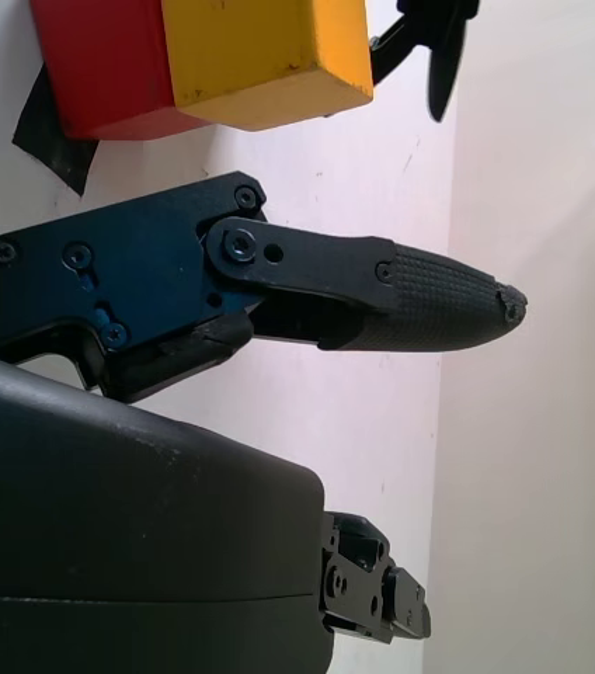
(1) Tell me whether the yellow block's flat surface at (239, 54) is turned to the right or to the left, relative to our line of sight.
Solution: left
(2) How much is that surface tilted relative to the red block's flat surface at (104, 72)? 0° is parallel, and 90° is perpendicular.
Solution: 3 degrees
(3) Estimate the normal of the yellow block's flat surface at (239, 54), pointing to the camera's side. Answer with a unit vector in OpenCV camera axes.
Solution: x=-0.48, y=0.25, z=-0.84
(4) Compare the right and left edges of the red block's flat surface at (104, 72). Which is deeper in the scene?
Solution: left
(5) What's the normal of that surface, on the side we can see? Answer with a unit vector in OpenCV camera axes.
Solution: x=-0.47, y=0.31, z=-0.83
